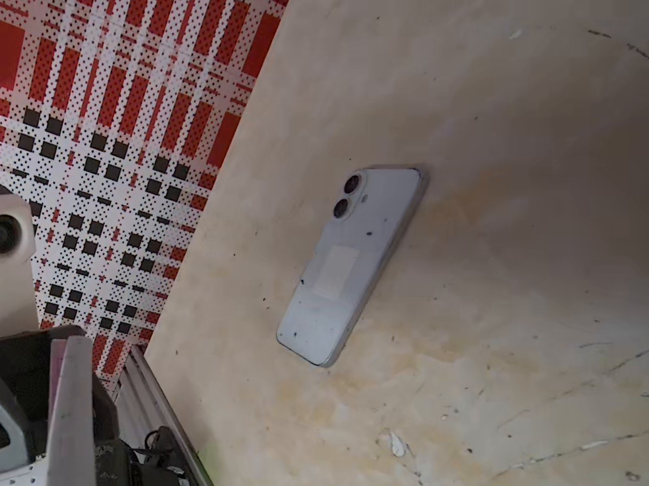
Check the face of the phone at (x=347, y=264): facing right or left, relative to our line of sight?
left

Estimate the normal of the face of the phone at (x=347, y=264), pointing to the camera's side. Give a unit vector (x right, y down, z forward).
(-0.71, -0.31, -0.63)

